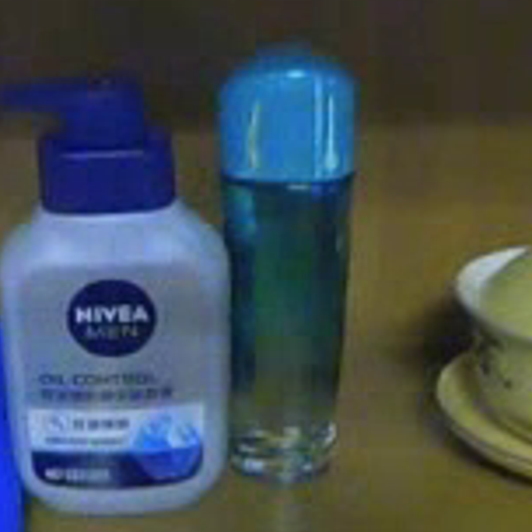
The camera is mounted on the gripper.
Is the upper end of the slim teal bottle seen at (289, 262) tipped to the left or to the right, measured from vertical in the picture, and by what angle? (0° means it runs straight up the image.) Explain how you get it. Ends: upper (288, 43); lower (279, 480)
Result: Right by 1 deg
